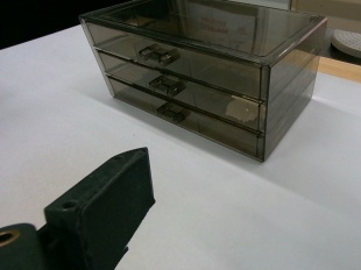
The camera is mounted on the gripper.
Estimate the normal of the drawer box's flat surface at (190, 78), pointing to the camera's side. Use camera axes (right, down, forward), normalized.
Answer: (-0.67, 0.56, -0.49)
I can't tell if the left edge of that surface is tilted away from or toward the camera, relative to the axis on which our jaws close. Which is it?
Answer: away
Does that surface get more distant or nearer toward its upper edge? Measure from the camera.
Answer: nearer
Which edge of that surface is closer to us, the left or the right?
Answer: right
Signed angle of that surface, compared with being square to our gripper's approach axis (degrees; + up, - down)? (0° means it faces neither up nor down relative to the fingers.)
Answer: -24
